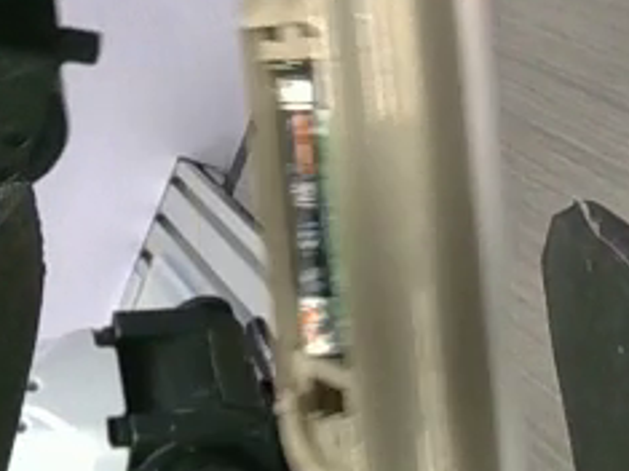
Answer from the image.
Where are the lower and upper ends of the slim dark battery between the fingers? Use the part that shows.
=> [320, 358] and [298, 61]
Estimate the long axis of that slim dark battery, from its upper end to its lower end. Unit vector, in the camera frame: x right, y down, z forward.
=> x=0.07, y=0.98, z=0.18
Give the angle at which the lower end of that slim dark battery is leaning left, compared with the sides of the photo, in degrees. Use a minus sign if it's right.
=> -4
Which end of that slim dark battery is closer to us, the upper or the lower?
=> upper
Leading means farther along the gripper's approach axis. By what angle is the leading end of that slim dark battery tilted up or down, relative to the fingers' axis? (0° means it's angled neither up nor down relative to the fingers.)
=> up by 43°
